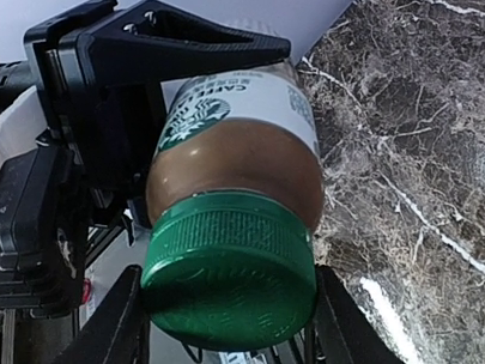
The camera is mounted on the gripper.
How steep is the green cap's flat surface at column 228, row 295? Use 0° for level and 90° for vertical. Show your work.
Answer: Normal (right, down, forward): [-0.02, 0.48, -0.88]
Up: [-0.71, -0.32, -0.63]
Result: 66°
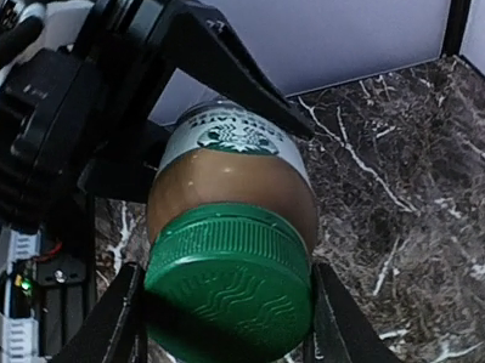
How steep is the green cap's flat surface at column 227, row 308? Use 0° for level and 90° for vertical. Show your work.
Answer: Normal (right, down, forward): [0.00, 0.37, -0.93]
Up: [-0.07, -0.61, -0.79]
Result: 59°
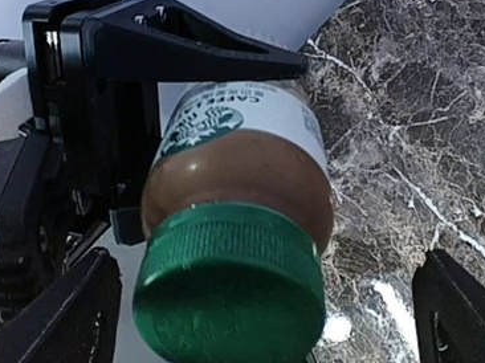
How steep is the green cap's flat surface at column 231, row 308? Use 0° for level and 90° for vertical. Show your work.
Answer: Normal (right, down, forward): [-0.03, 0.31, -0.95]
Up: [-0.71, -0.32, -0.63]
Result: 58°
